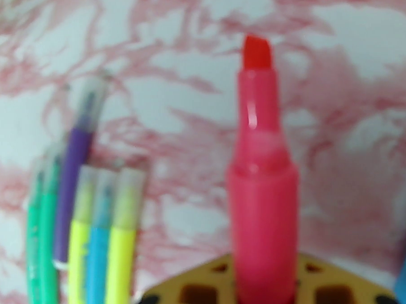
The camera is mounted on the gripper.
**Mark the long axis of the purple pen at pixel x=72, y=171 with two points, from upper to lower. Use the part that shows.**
x=101, y=74 and x=57, y=268

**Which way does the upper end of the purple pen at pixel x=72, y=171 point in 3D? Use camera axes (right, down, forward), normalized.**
x=0.24, y=-0.96, z=0.14

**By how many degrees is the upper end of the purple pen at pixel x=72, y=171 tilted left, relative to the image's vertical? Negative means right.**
-13

